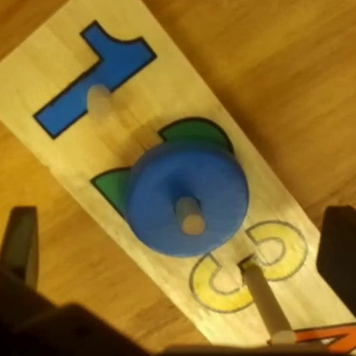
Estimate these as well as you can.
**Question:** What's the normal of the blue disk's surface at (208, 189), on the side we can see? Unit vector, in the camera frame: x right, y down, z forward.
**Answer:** (0.09, 0.37, -0.93)

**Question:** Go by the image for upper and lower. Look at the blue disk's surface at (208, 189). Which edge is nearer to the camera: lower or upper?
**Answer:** the upper edge

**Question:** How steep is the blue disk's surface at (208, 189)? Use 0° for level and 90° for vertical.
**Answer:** 5°

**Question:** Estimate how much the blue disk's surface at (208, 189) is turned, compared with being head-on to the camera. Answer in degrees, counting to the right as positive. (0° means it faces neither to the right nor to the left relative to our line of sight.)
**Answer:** 9

